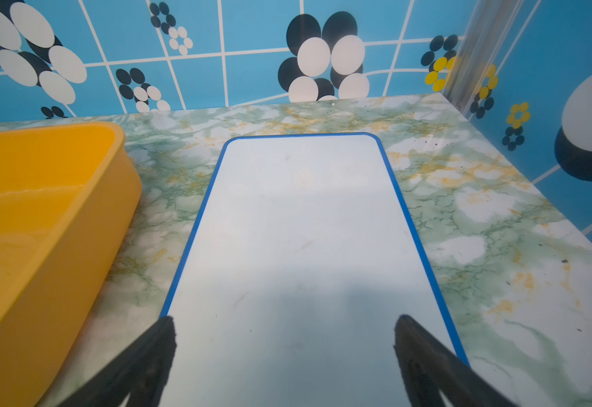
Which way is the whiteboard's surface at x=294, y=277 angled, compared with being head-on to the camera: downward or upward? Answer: Up
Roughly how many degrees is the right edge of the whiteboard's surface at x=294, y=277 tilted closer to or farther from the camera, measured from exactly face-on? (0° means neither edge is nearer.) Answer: 0 deg
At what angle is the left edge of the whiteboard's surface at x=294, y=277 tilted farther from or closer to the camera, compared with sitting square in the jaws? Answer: Farther by 4 deg
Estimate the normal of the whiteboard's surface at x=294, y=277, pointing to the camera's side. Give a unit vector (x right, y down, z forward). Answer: [0.00, -0.68, -0.73]
